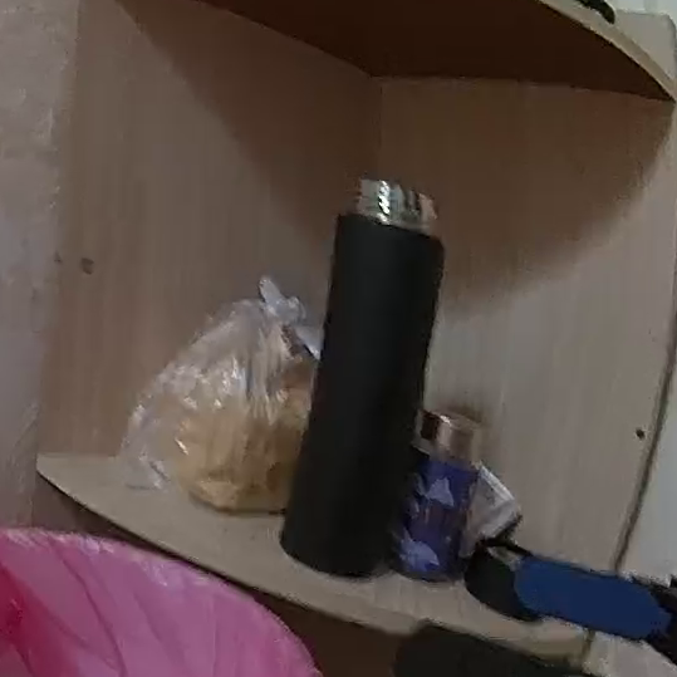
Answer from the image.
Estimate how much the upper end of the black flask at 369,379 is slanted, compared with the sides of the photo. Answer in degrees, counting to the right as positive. 8
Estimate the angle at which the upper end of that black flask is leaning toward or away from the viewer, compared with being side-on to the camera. toward by 7 deg
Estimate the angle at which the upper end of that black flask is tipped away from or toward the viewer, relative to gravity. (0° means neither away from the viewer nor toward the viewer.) toward by 1 deg
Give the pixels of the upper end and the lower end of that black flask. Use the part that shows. 386,182 and 331,574
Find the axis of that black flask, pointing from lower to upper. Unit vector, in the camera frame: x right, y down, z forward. [0.17, -0.98, -0.07]
